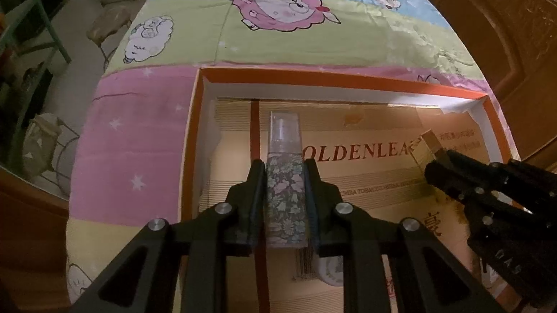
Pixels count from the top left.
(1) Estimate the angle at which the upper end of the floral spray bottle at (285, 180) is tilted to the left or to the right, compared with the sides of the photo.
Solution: 1° to the left
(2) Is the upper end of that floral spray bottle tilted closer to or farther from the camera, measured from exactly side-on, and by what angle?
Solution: 22° farther from the camera
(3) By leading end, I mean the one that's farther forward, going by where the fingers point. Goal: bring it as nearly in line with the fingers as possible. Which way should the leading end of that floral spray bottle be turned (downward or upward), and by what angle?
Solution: turn it 36° downward
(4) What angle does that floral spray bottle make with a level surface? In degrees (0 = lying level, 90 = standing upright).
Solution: 5°
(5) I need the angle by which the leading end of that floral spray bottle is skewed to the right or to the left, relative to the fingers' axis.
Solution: 1° to the left
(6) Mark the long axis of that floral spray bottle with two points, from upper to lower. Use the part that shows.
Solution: (284, 110) and (285, 249)
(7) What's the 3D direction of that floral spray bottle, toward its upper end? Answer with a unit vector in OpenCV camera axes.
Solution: x=0.01, y=-0.90, z=0.44
